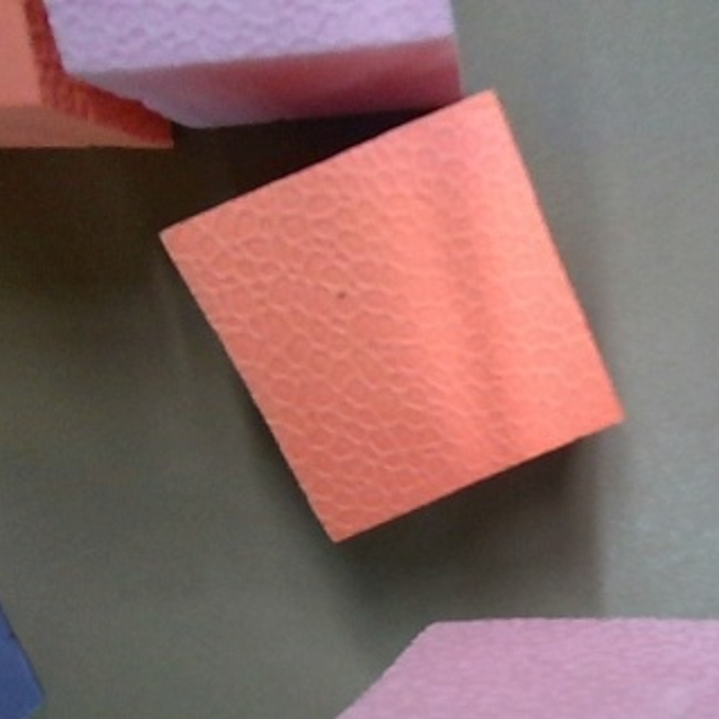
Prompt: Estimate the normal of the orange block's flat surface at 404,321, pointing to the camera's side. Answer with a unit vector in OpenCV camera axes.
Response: (-0.15, 0.11, -0.98)

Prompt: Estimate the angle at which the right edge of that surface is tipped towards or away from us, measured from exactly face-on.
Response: 6° towards us

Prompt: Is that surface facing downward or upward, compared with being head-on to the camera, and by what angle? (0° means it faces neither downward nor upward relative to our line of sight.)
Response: 4° downward

